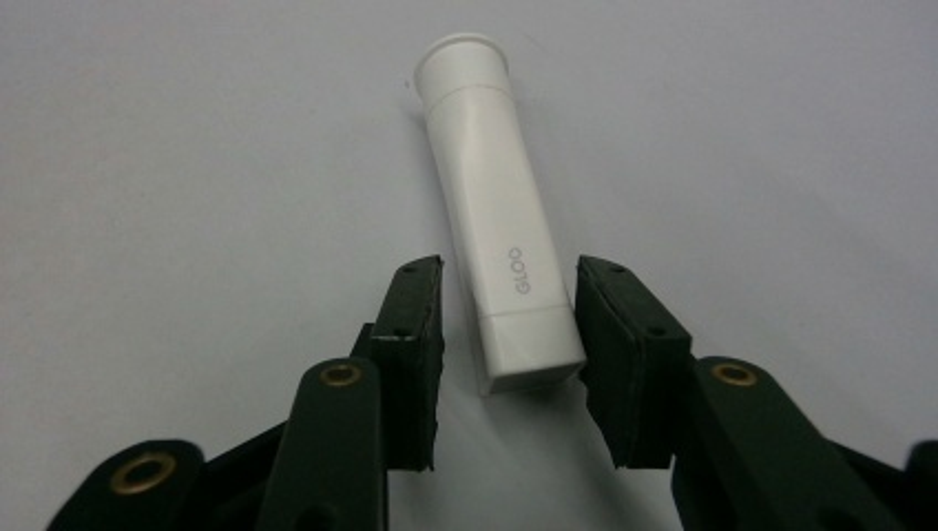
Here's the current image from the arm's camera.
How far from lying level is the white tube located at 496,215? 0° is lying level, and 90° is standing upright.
2°
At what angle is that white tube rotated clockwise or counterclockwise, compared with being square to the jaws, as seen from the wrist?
17° counterclockwise
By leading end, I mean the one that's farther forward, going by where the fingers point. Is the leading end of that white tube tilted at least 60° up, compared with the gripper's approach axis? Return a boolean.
false
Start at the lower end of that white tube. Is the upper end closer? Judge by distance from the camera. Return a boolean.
false
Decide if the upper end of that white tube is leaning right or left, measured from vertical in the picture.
left
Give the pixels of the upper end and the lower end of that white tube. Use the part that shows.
445,38 and 544,382
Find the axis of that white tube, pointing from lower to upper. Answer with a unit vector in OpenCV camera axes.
x=-0.21, y=-0.87, z=0.44
